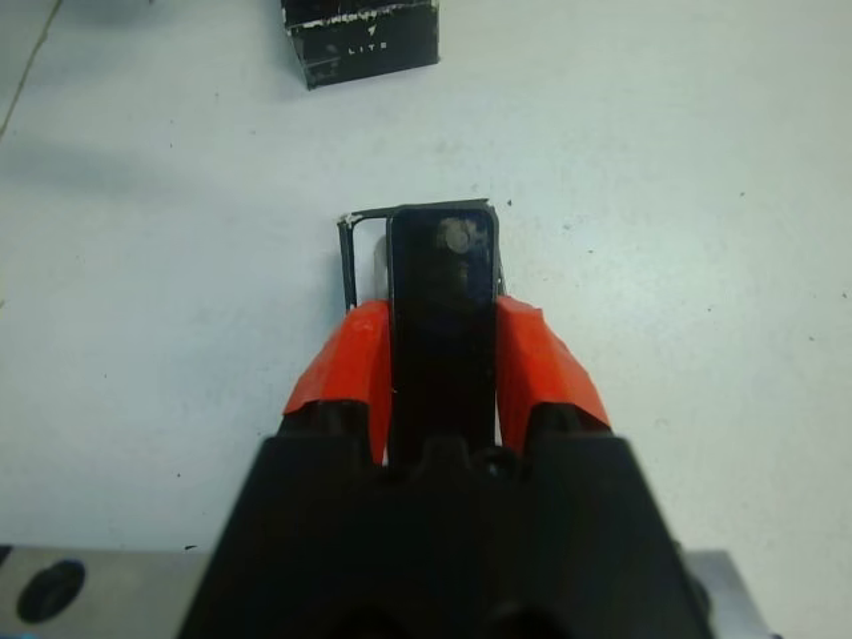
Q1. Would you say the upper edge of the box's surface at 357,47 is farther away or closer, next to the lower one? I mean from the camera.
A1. closer

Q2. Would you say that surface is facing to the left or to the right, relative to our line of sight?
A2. right

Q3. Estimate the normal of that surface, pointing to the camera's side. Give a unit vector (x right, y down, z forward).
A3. x=0.24, y=0.93, z=-0.27

